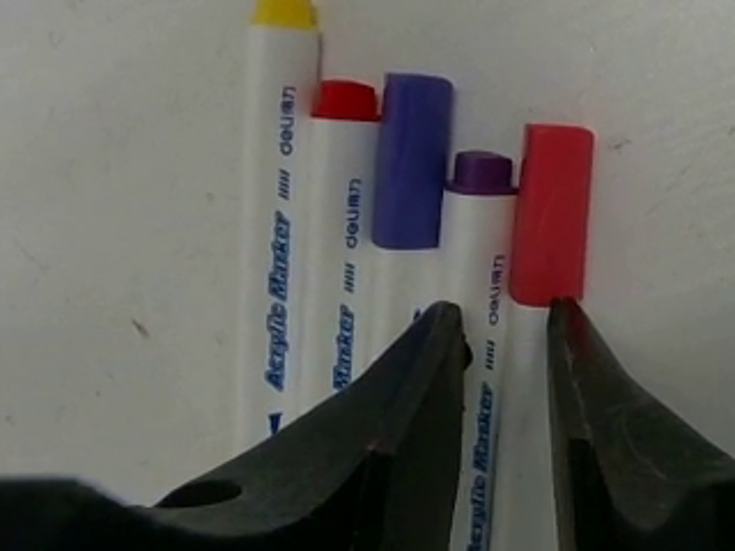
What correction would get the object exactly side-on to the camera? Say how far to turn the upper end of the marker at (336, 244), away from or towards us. turn it 6 degrees away from us
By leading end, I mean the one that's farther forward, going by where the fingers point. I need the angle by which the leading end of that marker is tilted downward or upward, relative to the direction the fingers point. 43 degrees upward
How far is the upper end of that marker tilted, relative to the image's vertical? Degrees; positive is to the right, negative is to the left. 2
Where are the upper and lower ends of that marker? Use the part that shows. (340, 80) and (332, 412)
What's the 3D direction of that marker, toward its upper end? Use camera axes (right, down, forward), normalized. x=0.02, y=-0.99, z=-0.14
